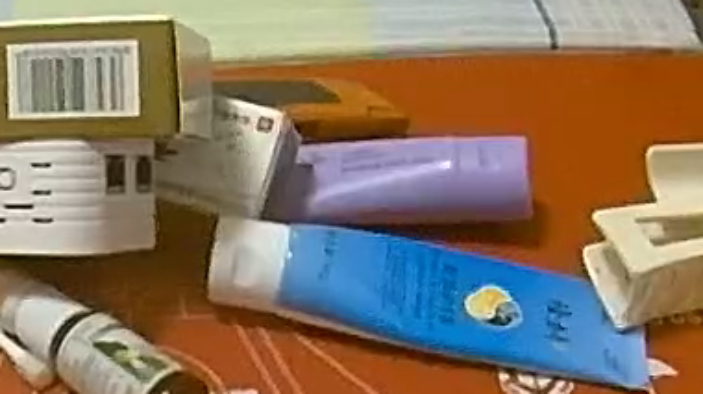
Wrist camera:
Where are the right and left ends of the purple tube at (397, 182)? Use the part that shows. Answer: (529, 174) and (264, 192)
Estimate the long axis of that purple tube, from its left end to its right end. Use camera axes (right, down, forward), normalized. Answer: (0.99, -0.09, -0.11)
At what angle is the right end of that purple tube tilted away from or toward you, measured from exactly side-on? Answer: 4° toward me.
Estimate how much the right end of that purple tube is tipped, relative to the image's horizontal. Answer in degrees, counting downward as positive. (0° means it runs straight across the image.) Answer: -4
